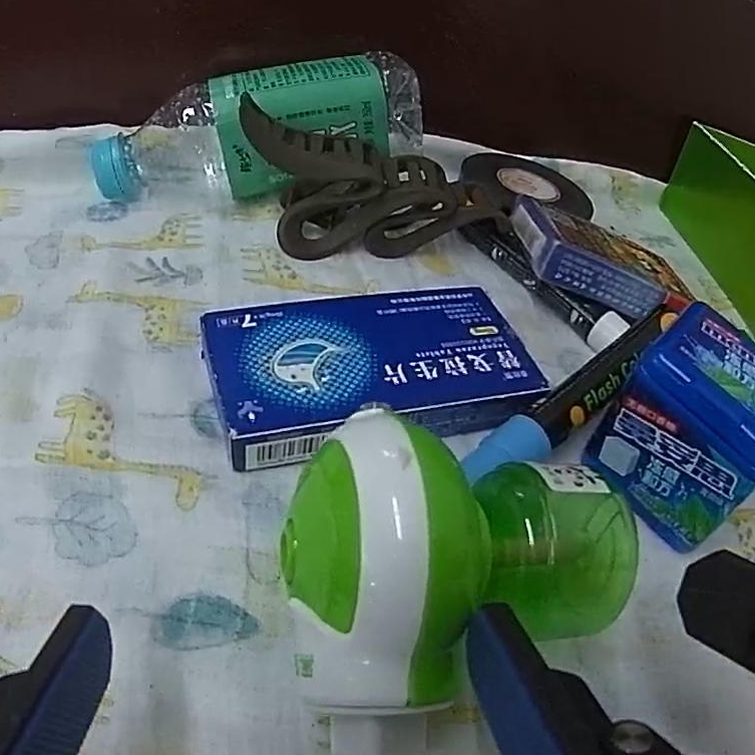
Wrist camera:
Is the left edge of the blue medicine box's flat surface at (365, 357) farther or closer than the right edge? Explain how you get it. Normal (right, down, forward): x=0.17, y=-0.69, z=-0.70
Result: Closer.
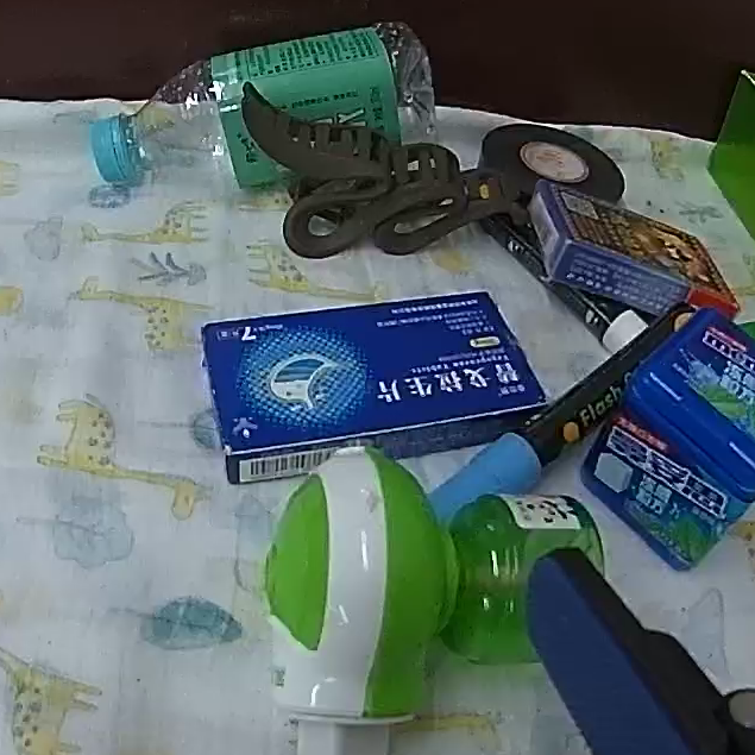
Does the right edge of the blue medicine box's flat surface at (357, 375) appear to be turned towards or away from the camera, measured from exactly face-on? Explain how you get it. Normal (right, down, forward): x=0.13, y=-0.65, z=-0.75
Result: Away from the camera.
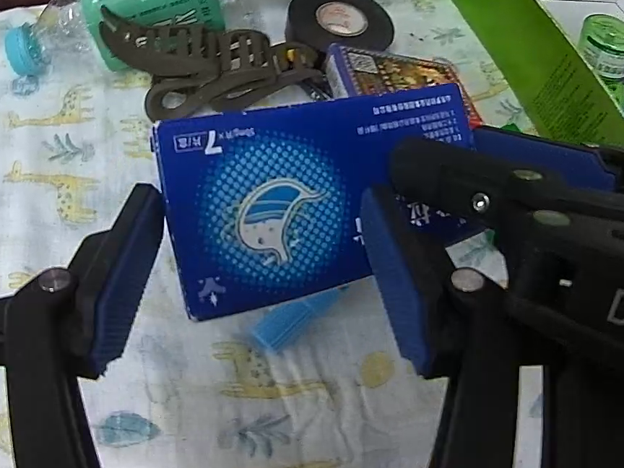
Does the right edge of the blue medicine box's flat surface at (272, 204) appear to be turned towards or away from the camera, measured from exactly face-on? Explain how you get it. Normal (right, down, forward): x=0.33, y=0.05, z=-0.94
Result: Away from the camera.
